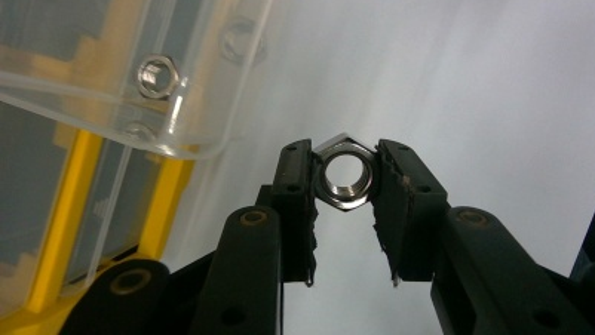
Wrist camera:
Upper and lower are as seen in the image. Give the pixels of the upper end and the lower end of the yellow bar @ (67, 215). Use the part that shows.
(90, 132) and (39, 312)
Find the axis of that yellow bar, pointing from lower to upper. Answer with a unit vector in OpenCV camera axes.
x=0.31, y=-0.94, z=-0.11
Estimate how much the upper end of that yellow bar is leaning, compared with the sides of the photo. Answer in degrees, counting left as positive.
-16
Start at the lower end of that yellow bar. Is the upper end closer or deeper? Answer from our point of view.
closer
